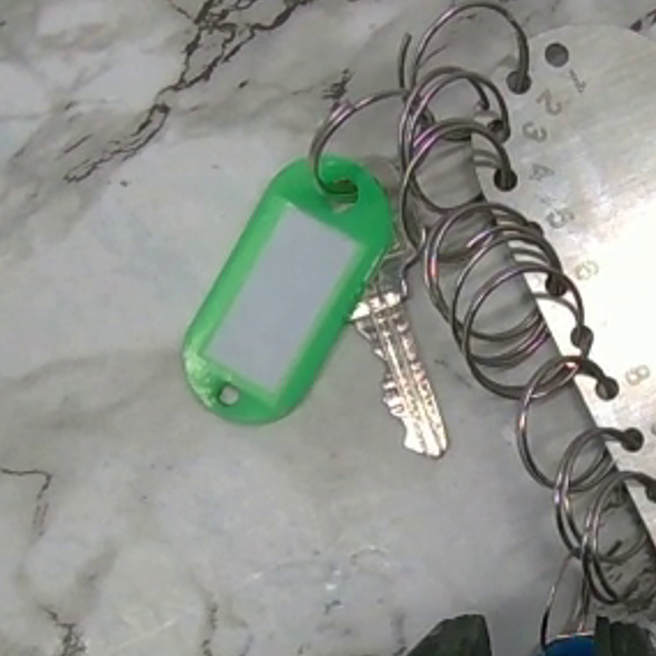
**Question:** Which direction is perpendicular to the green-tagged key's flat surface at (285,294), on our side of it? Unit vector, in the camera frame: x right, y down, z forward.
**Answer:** x=-0.19, y=-0.20, z=-0.96

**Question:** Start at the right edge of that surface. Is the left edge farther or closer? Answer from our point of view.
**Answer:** Farther.

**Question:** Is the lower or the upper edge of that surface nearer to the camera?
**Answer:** The lower edge.

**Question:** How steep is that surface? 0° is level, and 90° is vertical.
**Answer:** 1°.

